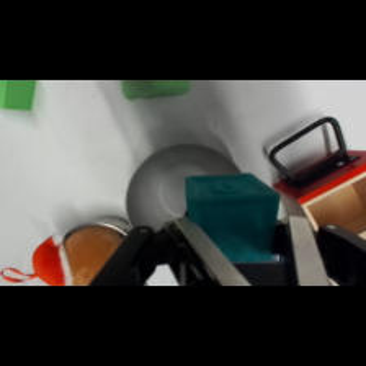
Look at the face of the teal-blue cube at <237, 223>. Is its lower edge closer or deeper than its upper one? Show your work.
Normal (right, down, forward): x=0.07, y=0.23, z=-0.97
Result: Deeper
